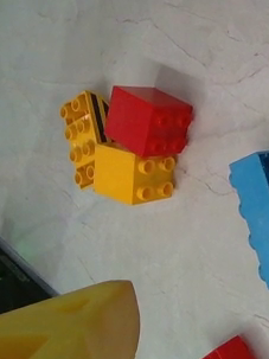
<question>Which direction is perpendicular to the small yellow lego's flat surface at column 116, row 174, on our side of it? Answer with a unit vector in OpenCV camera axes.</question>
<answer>(-0.78, 0.12, -0.62)</answer>
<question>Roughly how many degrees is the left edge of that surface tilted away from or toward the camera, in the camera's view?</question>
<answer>53 deg away.</answer>
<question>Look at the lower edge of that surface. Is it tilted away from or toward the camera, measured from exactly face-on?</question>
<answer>Away.</answer>
